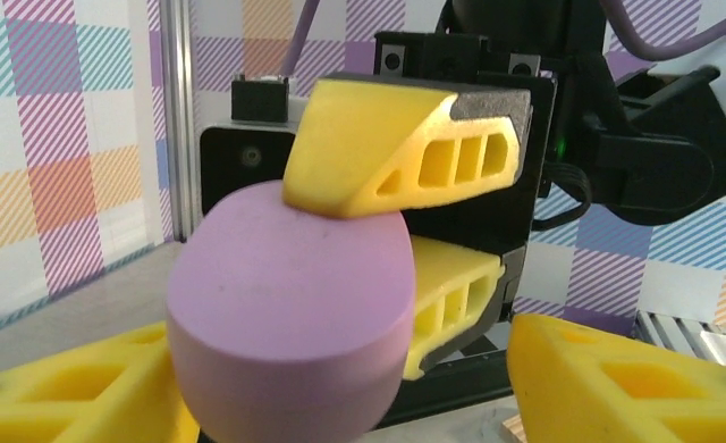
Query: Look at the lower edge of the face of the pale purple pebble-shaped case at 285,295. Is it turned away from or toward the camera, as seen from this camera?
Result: toward
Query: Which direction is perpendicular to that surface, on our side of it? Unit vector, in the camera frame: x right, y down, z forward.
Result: [0.05, -0.80, -0.60]
